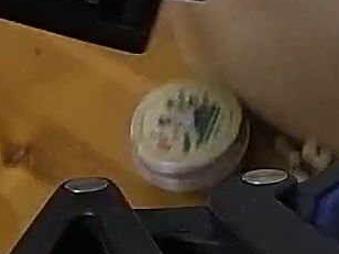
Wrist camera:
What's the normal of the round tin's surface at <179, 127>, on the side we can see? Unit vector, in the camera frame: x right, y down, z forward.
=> x=-0.25, y=-0.68, z=-0.69
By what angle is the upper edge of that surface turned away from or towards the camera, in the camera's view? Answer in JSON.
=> {"direction": "away", "degrees": 44}
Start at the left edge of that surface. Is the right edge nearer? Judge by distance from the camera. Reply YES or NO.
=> YES
